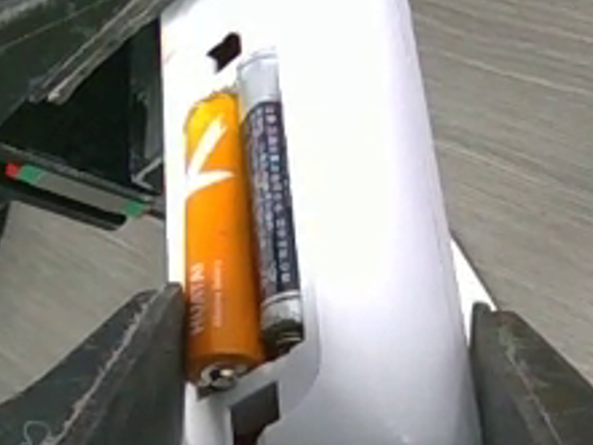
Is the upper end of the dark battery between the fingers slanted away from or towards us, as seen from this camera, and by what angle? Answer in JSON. {"direction": "away", "degrees": 32}
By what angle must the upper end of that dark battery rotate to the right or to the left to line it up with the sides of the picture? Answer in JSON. {"turn": "right", "degrees": 6}
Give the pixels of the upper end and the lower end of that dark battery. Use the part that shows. <257, 52> and <287, 354>
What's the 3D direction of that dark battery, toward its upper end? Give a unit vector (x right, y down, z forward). [-0.10, -0.86, 0.50]
